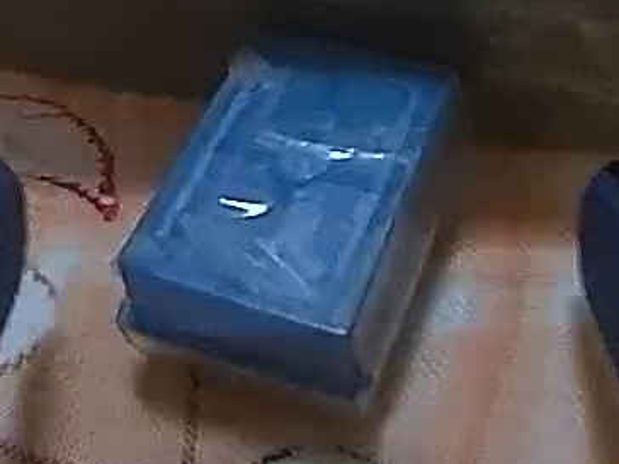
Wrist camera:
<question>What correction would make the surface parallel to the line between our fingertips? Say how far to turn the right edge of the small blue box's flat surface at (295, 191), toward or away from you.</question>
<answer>Turn it away from me by 3°</answer>
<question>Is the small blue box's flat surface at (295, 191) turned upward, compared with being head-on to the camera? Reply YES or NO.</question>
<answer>YES</answer>
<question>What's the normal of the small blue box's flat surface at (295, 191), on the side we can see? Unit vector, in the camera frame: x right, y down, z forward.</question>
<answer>(-0.05, -0.52, -0.85)</answer>
